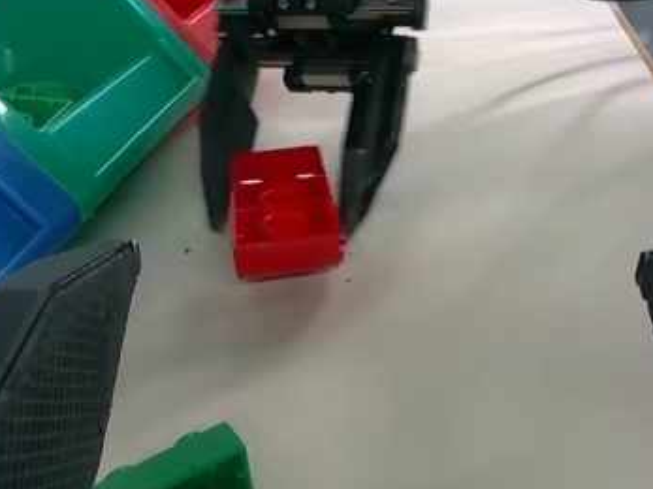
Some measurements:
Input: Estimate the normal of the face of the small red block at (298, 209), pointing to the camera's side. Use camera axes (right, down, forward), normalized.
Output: x=-0.09, y=-0.71, z=-0.70
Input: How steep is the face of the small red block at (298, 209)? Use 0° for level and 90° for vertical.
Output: 11 degrees
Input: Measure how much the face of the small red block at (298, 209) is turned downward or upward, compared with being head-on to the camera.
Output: 49 degrees up
